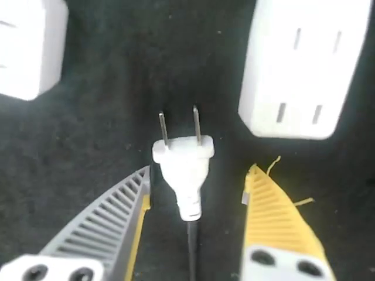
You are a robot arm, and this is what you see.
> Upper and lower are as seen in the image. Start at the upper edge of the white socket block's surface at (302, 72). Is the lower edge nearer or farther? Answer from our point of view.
Farther.
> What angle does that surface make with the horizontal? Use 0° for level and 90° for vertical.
4°.
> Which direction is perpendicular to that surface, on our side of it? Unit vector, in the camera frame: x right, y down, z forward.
(0.00, 0.44, -0.90)
